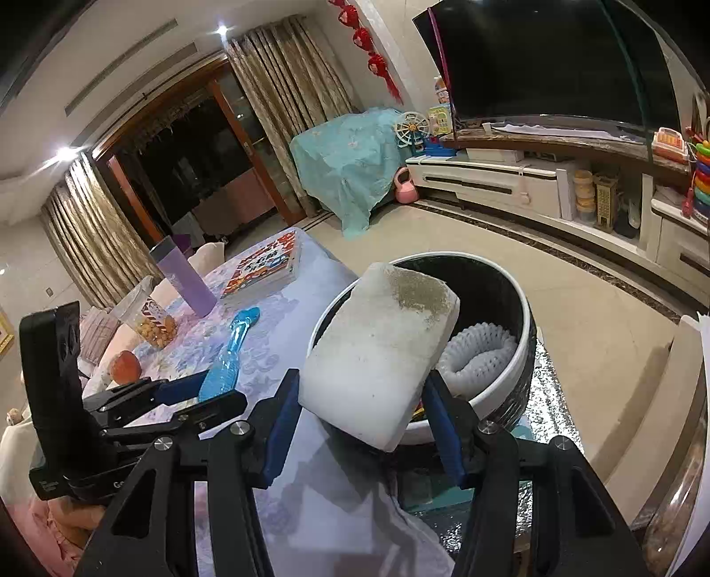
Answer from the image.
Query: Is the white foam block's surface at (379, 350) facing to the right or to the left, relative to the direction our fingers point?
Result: to the left
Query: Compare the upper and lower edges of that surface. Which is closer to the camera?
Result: the lower edge
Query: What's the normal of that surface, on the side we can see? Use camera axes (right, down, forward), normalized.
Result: [-0.18, -0.47, -0.86]
